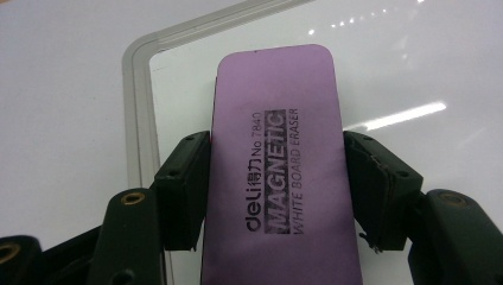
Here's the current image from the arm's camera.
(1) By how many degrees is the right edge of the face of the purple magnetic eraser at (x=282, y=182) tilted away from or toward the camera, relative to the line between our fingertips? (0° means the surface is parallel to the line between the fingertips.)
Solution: 6° toward the camera.
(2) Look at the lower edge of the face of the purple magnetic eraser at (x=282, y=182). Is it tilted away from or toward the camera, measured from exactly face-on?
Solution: Toward the camera.
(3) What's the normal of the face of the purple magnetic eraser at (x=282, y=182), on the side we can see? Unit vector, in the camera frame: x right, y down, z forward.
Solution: [-0.10, -0.35, -0.93]
